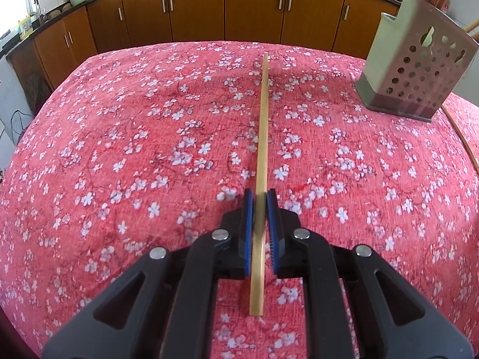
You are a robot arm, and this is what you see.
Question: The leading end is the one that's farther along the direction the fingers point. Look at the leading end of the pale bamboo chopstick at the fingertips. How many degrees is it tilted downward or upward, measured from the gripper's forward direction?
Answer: 36° up

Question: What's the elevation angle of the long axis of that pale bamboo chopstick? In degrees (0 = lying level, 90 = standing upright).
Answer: 0°

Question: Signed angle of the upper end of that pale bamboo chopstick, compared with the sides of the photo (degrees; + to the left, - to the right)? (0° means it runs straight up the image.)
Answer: -2

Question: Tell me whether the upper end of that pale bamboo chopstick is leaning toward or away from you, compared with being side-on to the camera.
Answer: Away

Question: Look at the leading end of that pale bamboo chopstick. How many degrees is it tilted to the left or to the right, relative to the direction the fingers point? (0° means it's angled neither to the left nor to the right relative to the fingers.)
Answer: 3° right

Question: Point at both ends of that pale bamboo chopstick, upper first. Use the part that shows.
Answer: x=266, y=53 and x=255, y=315

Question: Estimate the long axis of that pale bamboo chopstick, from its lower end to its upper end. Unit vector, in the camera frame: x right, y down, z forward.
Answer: (0.10, -0.87, 0.49)

